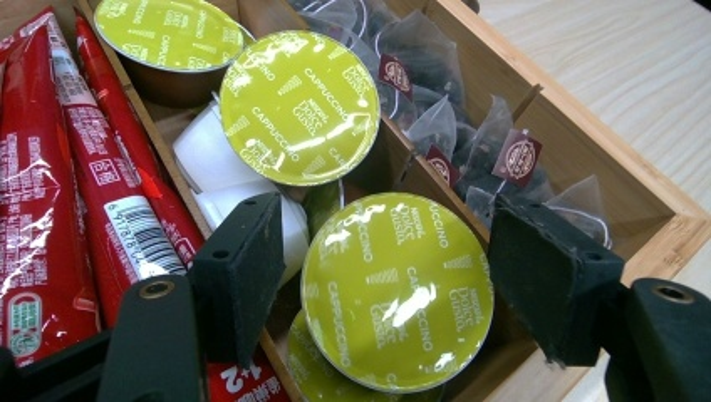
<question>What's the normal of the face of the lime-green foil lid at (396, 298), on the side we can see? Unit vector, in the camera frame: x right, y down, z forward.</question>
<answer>[0.01, -0.37, -0.93]</answer>
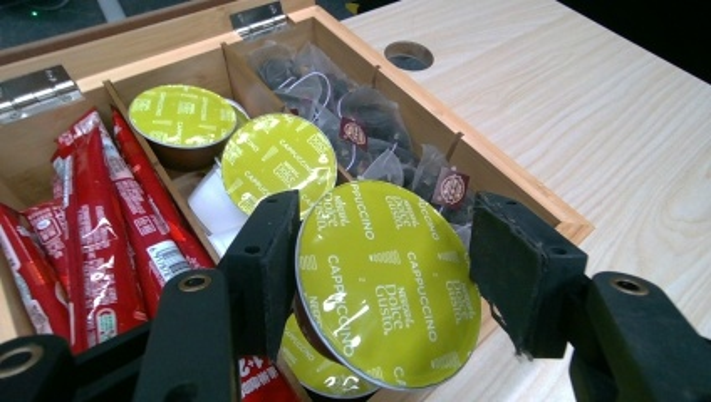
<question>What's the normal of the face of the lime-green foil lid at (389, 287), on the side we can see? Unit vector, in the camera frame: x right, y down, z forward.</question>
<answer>[0.24, -0.53, -0.81]</answer>
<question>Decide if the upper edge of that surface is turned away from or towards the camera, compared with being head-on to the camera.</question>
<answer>Away.</answer>
